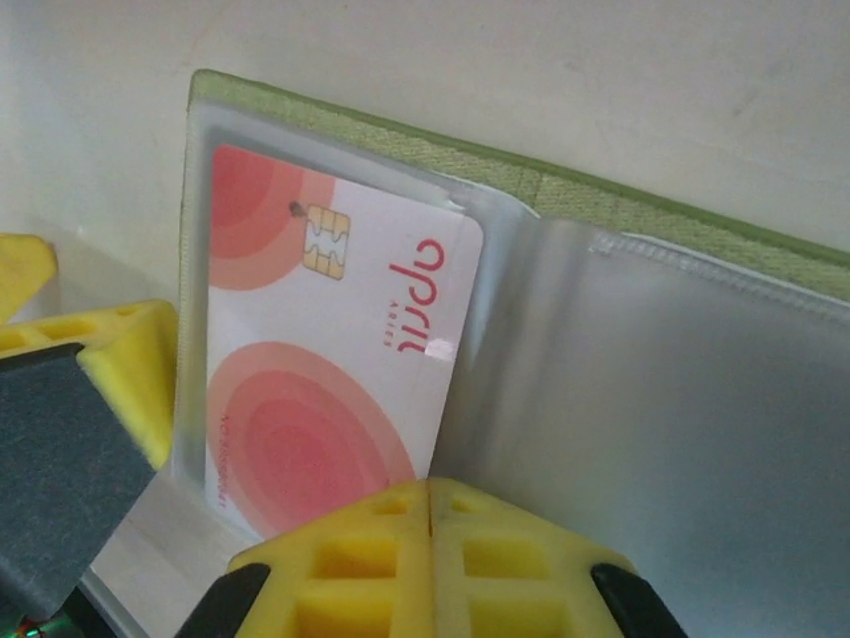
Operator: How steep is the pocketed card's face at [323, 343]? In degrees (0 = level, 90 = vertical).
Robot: 7 degrees
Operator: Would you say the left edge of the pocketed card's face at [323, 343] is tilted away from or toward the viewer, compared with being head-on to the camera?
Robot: away
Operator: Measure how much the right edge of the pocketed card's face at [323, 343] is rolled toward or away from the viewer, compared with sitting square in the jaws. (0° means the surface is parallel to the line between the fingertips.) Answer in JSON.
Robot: {"direction": "toward", "degrees": 28}
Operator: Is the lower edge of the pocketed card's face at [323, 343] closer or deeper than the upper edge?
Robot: deeper
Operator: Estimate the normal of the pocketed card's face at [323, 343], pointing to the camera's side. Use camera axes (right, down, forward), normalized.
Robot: [-0.48, 0.24, -0.85]
